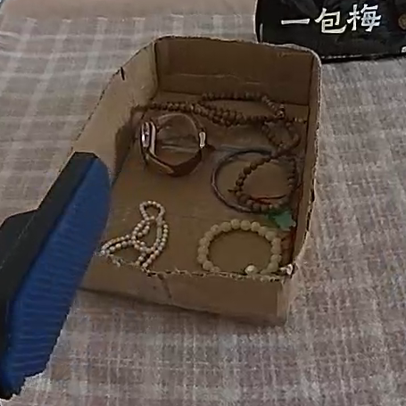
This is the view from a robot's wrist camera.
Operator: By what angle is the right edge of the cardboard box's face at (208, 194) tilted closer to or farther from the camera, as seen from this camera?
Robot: closer by 6 degrees
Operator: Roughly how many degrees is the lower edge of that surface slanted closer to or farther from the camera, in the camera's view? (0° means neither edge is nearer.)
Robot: closer by 43 degrees
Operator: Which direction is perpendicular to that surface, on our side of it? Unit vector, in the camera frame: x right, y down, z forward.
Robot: [-0.08, -0.67, -0.74]
